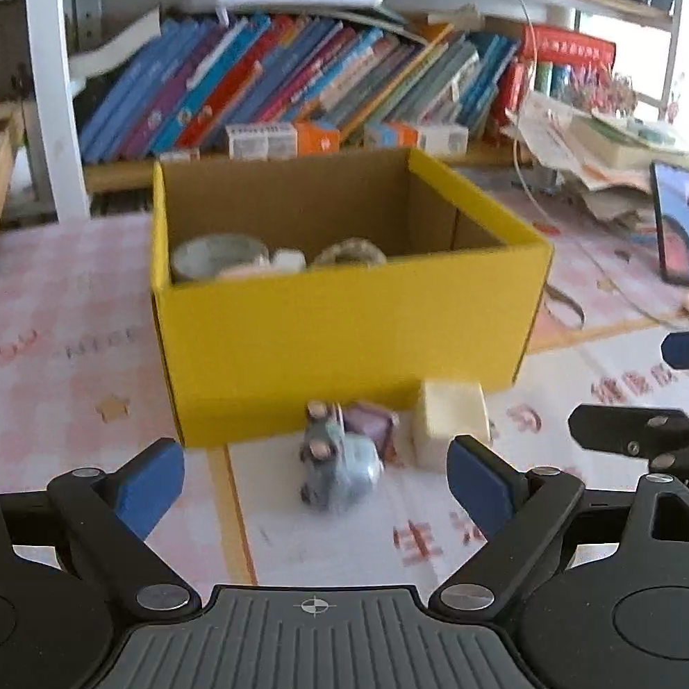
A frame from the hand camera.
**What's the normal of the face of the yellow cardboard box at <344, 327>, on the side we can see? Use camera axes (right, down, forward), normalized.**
x=0.31, y=0.61, z=-0.73

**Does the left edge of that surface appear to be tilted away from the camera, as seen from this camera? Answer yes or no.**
No.

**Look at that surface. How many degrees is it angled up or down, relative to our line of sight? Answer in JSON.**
{"direction": "down", "degrees": 38}

